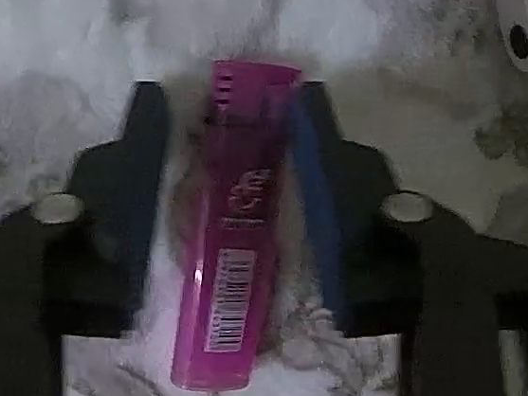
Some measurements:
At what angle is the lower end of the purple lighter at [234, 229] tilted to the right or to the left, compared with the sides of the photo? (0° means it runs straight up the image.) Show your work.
Ends: lower [209, 392]; upper [255, 62]
Result: 8° to the left.

